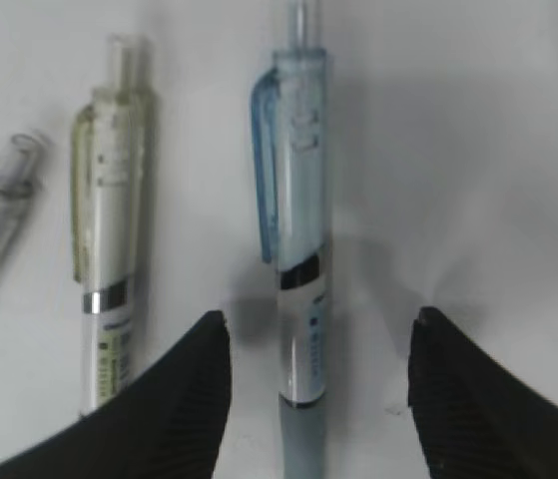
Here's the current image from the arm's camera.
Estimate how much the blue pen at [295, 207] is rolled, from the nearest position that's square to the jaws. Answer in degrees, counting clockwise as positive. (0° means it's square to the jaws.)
-2
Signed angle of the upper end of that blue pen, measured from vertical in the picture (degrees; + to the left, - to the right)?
3
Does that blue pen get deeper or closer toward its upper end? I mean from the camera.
closer
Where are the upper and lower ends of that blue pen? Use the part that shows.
[285, 0] and [304, 409]
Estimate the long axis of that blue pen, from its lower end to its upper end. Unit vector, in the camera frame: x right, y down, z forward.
[-0.06, -0.95, -0.30]
